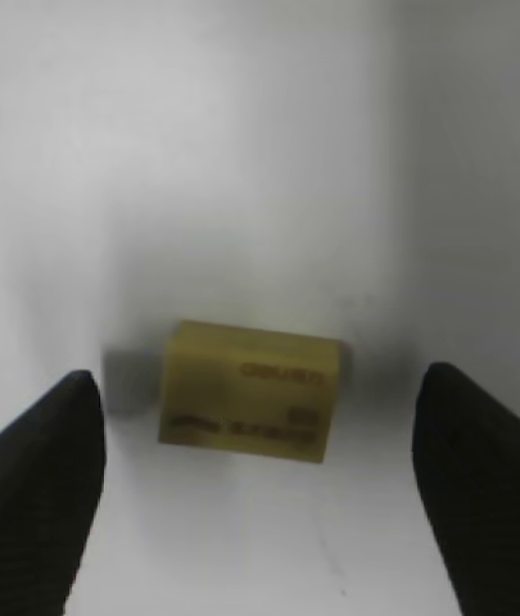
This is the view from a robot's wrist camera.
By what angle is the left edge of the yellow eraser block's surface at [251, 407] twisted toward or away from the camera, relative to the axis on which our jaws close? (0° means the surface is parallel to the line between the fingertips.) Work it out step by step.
Normal (right, down, forward): x=-0.06, y=0.33, z=-0.94
Line between the fingertips: x=1.00, y=-0.01, z=0.02
Result: 5 degrees away from the camera
